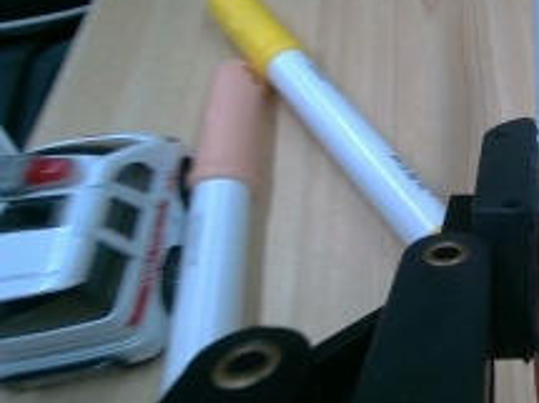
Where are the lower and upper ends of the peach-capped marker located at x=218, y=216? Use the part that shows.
x=192, y=389 and x=242, y=61
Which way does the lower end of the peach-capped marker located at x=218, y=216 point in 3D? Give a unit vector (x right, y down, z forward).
(-0.06, 0.89, -0.45)
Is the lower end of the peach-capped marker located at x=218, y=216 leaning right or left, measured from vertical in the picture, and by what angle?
9° left
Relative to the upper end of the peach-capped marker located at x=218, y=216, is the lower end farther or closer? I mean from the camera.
closer
